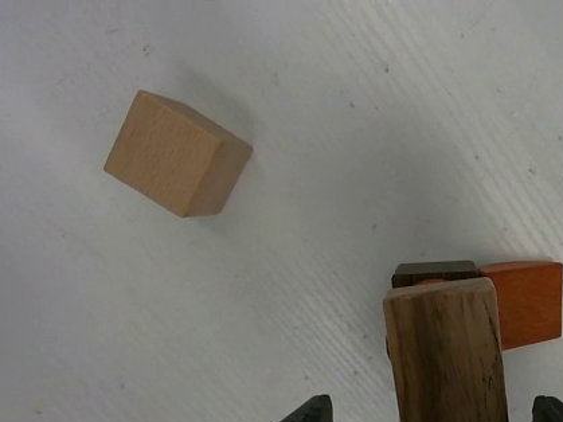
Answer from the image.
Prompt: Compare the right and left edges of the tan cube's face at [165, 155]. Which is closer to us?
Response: right

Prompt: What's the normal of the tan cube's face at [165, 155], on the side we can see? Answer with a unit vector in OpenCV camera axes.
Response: (-0.32, 0.02, -0.95)

